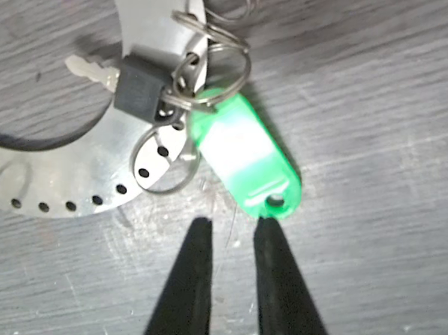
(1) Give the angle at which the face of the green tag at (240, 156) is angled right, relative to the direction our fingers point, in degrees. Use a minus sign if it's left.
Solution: -10
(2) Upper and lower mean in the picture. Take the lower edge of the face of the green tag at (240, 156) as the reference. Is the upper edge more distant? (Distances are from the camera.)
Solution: No.
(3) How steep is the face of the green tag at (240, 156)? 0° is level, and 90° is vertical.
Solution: 1°.
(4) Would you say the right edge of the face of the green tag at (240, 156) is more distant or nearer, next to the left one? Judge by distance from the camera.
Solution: Nearer.
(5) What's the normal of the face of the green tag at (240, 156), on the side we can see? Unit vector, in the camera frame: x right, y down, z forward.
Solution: (-0.19, 0.57, -0.80)
